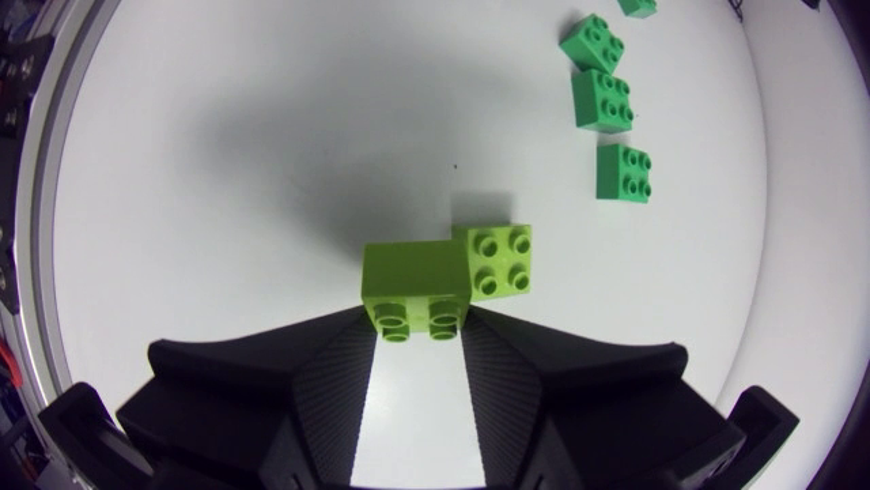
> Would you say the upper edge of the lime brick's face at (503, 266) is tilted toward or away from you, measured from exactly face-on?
toward me
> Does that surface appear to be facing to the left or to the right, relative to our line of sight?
to the right
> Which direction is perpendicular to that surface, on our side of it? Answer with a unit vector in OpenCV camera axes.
x=0.24, y=0.14, z=-0.96
